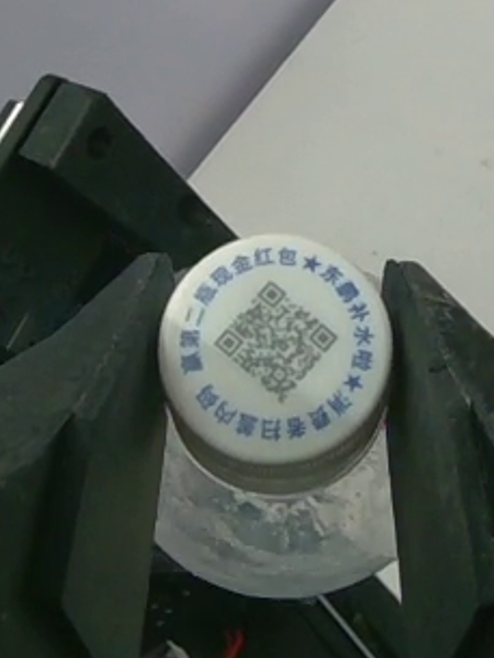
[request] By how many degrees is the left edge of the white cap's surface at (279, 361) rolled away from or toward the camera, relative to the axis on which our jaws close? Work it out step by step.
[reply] Normal (right, down, forward): [-0.05, -0.32, -0.95]
Line between the fingertips: [1.00, 0.01, -0.05]
Result: away from the camera by 1°
